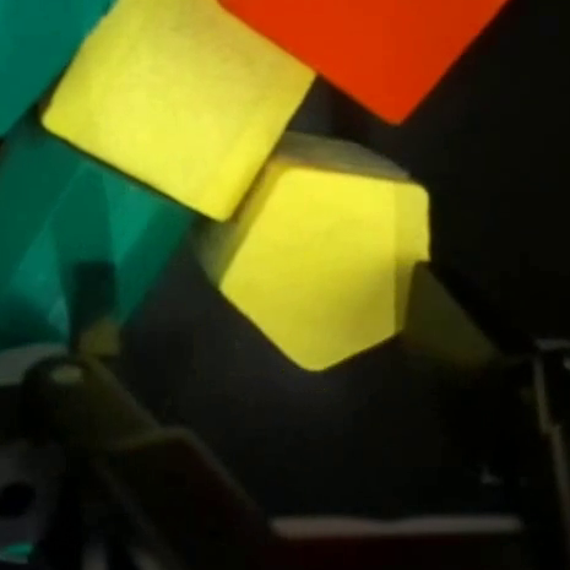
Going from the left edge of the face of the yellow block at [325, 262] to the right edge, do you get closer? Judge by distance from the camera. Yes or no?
no
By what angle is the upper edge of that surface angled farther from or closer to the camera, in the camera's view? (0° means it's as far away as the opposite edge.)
closer to the camera by 30°
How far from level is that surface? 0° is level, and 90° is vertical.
7°
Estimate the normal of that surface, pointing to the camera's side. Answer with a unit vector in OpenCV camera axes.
(0.21, 0.50, -0.84)
